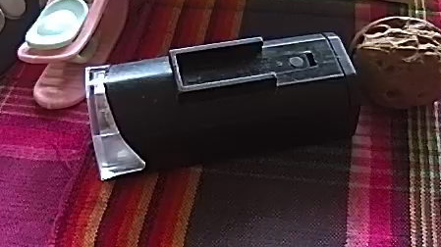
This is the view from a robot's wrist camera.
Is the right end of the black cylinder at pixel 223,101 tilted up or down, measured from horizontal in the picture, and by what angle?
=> up by 11 degrees
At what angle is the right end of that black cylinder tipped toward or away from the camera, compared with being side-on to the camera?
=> away by 9 degrees
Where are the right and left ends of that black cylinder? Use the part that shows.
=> 358,76 and 89,128
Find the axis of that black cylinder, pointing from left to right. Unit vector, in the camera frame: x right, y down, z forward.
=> [0.97, -0.19, 0.14]
